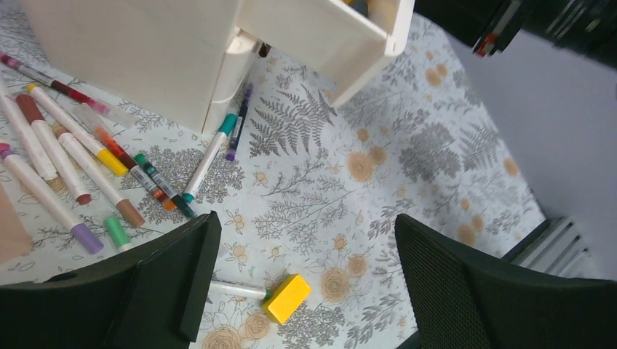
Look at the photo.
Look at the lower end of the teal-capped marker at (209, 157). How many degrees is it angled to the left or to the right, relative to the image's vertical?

29° to the left

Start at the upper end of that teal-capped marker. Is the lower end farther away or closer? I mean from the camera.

closer

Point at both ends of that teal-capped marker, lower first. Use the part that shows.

(184, 201) and (233, 114)

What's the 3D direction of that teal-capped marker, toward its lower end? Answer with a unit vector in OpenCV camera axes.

(-0.32, 0.84, -0.45)

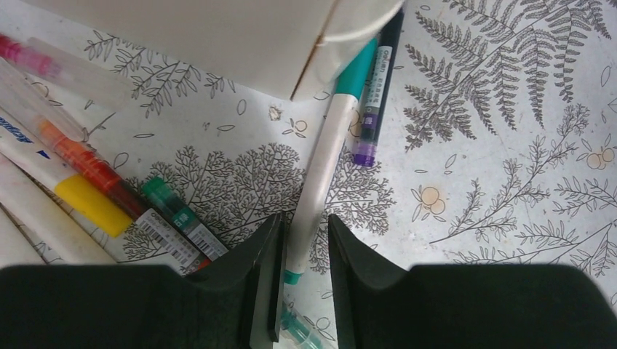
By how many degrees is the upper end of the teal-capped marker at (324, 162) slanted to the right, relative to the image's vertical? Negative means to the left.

18

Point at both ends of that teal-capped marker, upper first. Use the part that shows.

(365, 36) and (285, 282)

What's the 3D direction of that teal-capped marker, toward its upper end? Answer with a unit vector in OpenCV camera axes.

(0.31, -0.95, -0.02)

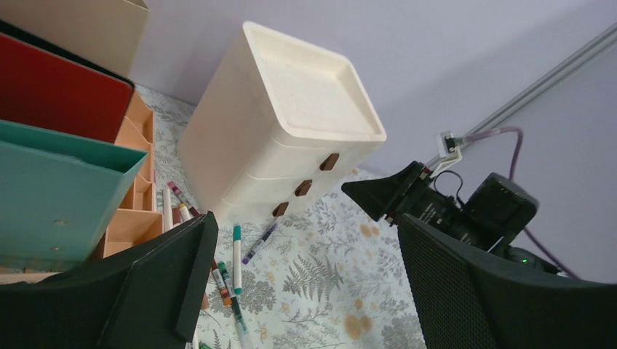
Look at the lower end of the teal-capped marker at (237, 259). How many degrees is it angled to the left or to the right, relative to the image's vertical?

1° to the right

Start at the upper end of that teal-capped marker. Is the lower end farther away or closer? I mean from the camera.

closer

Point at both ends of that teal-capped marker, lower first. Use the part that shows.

(237, 294) and (237, 225)

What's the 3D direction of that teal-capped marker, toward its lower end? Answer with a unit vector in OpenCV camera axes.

(0.15, 0.76, -0.64)

